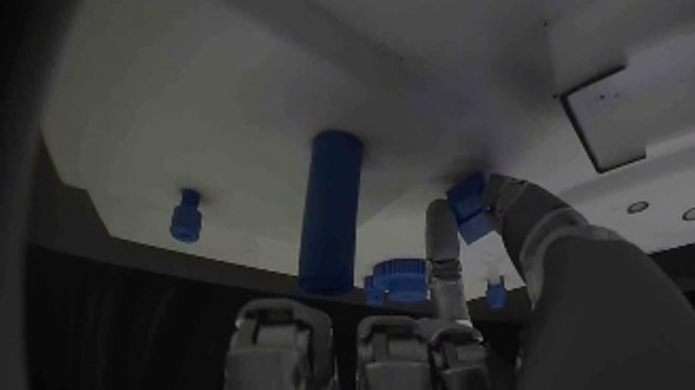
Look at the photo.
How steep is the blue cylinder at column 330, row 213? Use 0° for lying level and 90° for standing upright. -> 87°
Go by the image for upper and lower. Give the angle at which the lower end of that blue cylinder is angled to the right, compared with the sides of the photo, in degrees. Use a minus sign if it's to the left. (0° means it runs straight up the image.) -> -6
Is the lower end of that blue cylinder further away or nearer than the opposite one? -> nearer
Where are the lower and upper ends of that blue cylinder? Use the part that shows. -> column 324, row 295 and column 340, row 132
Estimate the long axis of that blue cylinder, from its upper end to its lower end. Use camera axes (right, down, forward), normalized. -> (-0.11, 0.91, -0.40)
